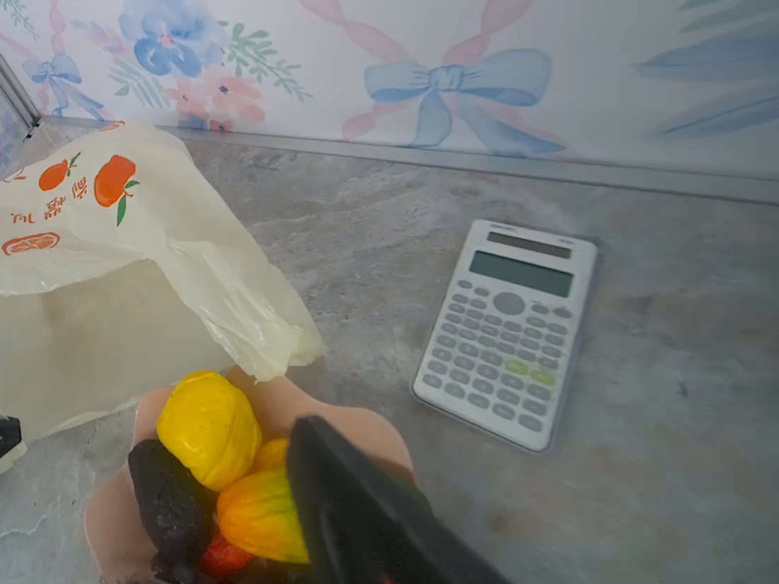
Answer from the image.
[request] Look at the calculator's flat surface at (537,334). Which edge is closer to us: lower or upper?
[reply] lower
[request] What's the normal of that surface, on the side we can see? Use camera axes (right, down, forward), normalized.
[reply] [-0.03, -0.50, -0.87]
